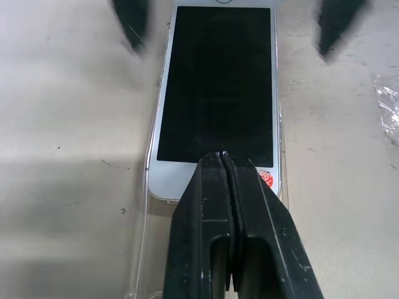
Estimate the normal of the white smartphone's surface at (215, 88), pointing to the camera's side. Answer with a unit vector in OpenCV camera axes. x=-0.06, y=-0.32, z=-0.95
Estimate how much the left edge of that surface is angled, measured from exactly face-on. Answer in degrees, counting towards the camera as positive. 0
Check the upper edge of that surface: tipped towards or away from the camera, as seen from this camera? Away.
